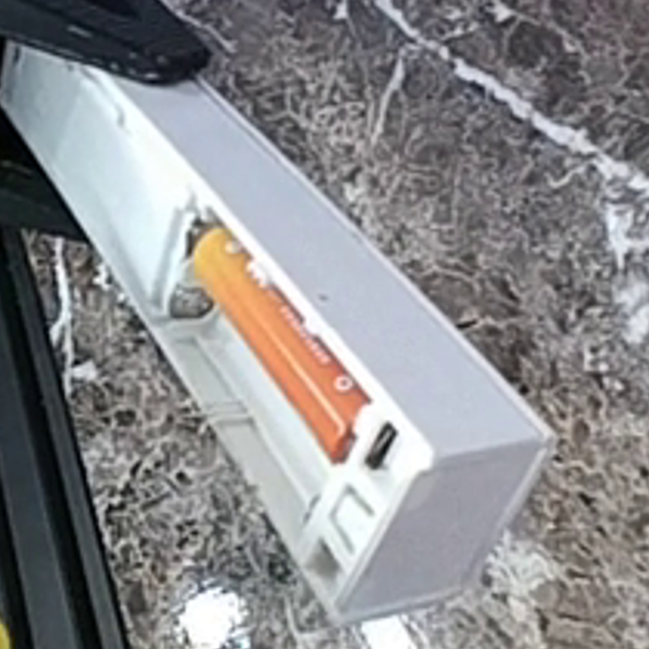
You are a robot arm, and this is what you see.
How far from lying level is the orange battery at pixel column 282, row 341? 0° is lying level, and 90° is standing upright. 4°
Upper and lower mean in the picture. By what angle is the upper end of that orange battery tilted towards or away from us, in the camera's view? away by 42°
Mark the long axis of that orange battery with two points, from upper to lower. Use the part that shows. column 198, row 242 and column 365, row 441
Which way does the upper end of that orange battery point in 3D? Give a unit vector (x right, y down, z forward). [-0.52, -0.56, 0.65]
